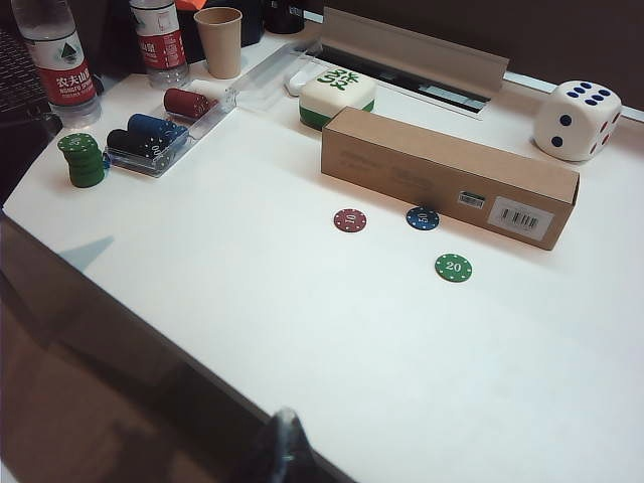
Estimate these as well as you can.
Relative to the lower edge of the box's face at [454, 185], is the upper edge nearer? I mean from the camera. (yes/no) yes
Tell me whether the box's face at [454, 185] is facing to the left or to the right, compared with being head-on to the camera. left
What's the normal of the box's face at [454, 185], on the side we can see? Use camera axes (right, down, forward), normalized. [-0.47, 0.59, -0.66]
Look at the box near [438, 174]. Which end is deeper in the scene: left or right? left
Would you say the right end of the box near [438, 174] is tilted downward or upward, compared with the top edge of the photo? down
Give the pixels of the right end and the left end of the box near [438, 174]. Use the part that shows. [568, 218] and [322, 133]
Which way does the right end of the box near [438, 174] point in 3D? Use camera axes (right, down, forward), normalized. [0.87, 0.38, -0.32]
